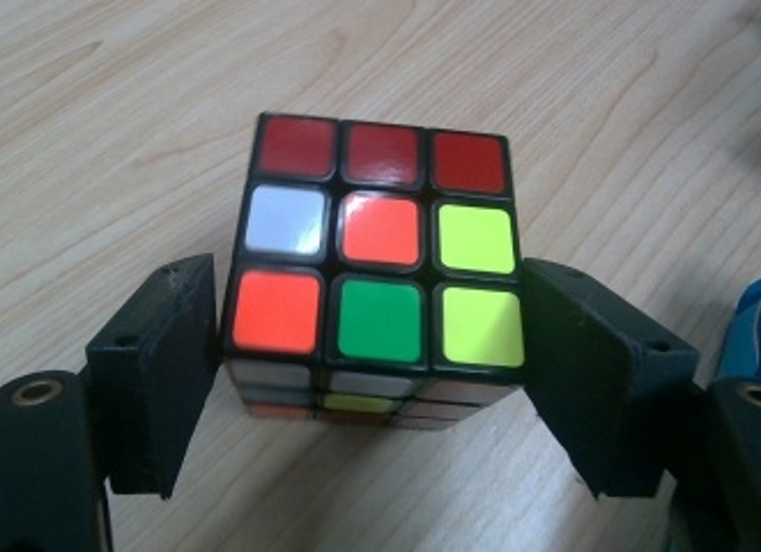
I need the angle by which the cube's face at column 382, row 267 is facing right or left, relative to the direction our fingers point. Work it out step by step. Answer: Normal (right, down, forward): [0.19, -0.37, -0.91]
Fingers: [-0.12, -0.30, 0.95]
Result: 6° right
